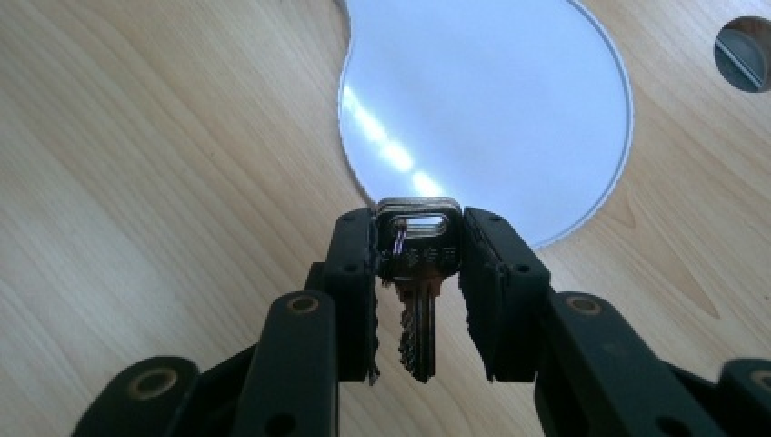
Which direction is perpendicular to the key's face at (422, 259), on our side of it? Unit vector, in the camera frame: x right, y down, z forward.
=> [0.08, 0.02, -1.00]
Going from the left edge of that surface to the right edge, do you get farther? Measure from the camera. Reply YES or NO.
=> YES
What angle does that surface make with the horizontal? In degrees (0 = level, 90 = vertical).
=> 7°
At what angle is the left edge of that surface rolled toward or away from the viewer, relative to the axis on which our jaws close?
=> Toward the viewer by 4°
